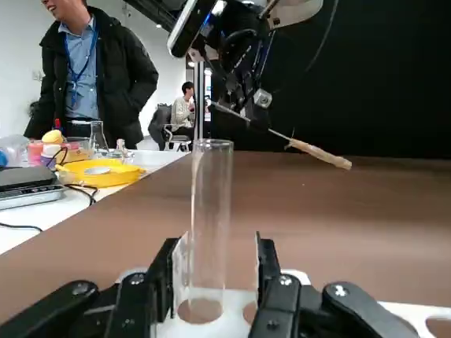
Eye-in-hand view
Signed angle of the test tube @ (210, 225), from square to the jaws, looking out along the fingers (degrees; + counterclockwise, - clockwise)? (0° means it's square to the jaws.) -4
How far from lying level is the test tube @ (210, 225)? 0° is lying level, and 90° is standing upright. 86 deg.
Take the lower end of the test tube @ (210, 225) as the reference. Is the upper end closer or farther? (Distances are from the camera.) Closer.
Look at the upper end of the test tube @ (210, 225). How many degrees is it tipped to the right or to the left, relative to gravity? 3 deg right.
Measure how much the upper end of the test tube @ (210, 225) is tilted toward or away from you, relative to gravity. 2 deg away.
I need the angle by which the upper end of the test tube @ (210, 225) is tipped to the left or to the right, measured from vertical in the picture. 3 deg right.
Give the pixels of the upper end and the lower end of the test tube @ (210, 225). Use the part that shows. (215, 139) and (204, 322)
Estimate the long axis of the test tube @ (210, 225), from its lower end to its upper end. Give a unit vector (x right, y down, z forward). [0.06, -0.98, -0.16]
